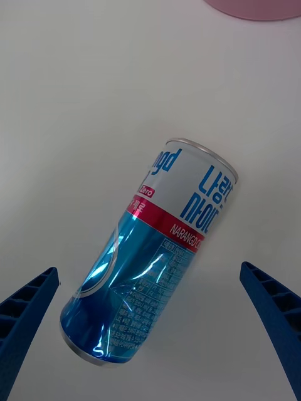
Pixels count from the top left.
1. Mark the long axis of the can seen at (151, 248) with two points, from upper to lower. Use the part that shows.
(206, 147) and (88, 362)
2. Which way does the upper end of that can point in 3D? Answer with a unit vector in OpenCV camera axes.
[0.48, -0.88, 0.02]
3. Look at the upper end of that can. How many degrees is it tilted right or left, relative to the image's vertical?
29 degrees right
